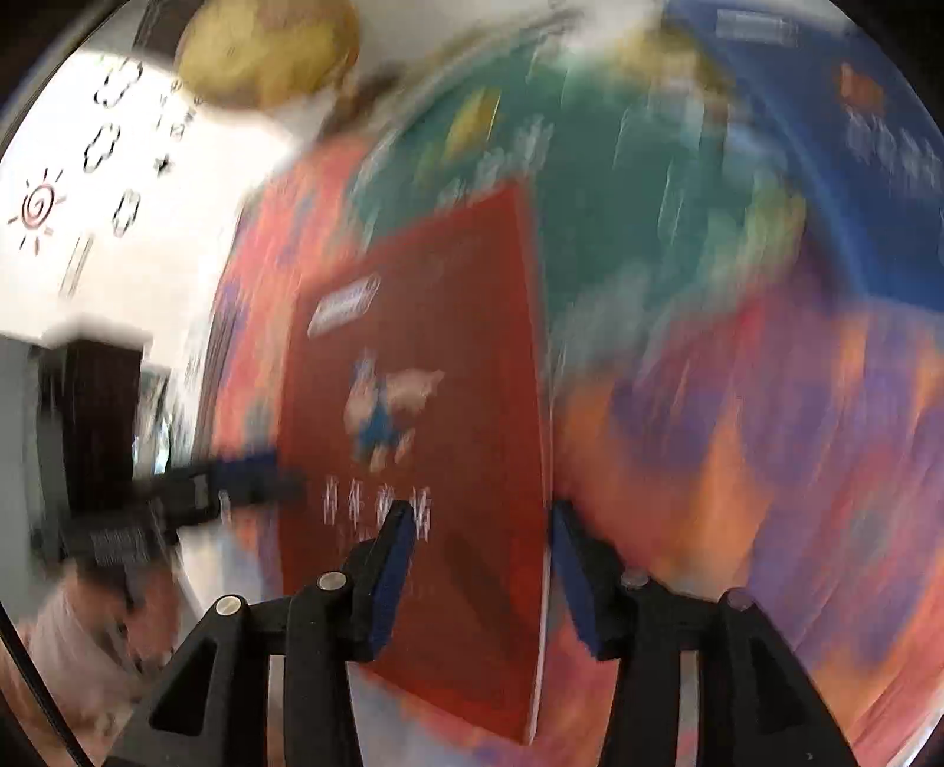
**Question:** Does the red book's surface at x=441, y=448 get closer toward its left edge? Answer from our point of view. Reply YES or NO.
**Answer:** NO

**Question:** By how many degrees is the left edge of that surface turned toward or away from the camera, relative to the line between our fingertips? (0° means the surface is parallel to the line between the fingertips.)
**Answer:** away by 32 degrees

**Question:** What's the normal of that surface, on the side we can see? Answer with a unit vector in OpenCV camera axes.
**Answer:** (-0.54, -0.17, -0.83)

